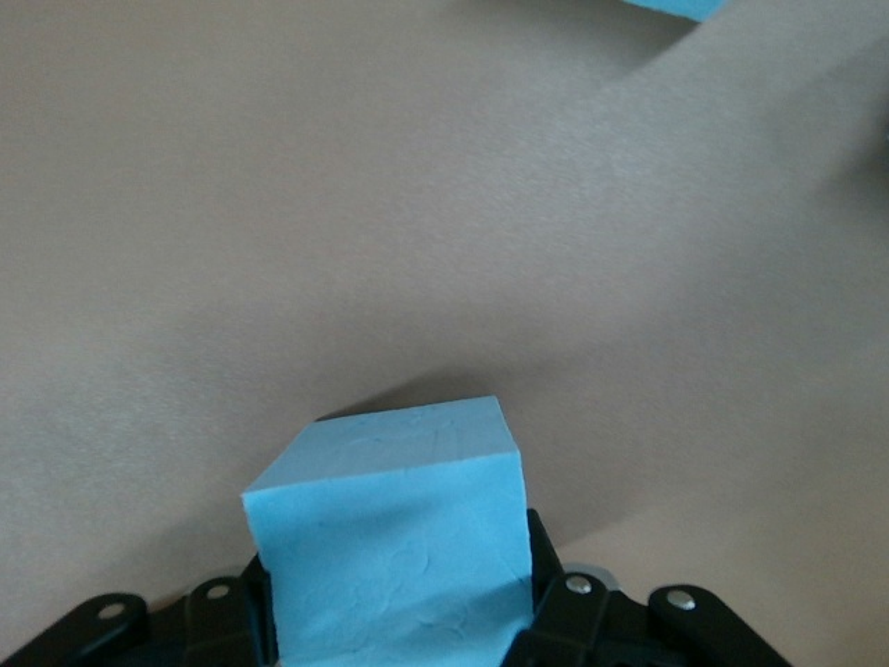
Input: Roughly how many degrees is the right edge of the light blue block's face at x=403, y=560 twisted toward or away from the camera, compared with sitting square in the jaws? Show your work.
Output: Normal (right, down, forward): x=-0.02, y=0.10, z=-0.99
Line between the fingertips: x=1.00, y=-0.01, z=0.00
Result: 1° toward
